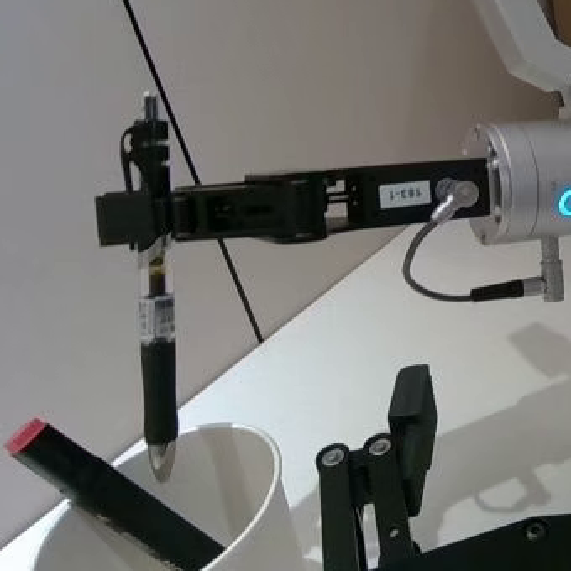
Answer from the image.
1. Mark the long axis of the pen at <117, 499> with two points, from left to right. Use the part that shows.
<16, 433> and <213, 562>
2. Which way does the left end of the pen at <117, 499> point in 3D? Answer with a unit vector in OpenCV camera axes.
(-0.72, -0.67, -0.19)
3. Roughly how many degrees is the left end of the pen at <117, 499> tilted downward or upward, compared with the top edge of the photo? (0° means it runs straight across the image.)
Up by 33 degrees
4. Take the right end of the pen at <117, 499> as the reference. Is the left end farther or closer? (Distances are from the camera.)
Closer
